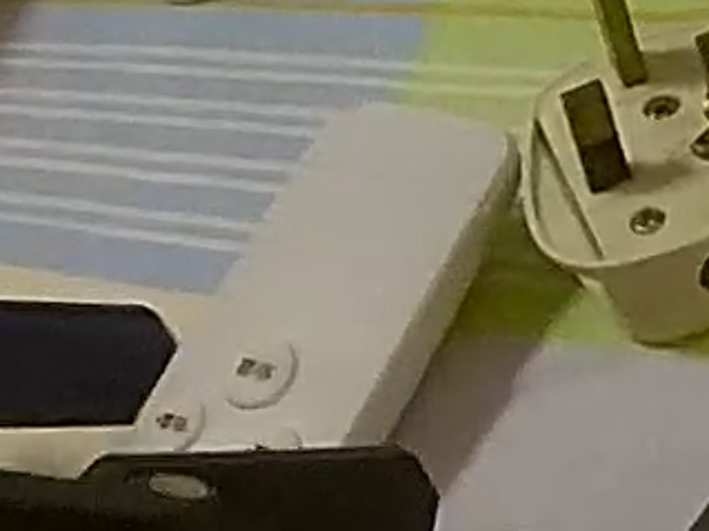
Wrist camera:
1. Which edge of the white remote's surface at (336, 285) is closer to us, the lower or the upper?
The lower edge.
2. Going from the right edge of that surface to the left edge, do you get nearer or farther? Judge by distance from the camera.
Farther.
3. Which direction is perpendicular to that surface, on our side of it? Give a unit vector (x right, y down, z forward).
(-0.34, -0.66, -0.66)
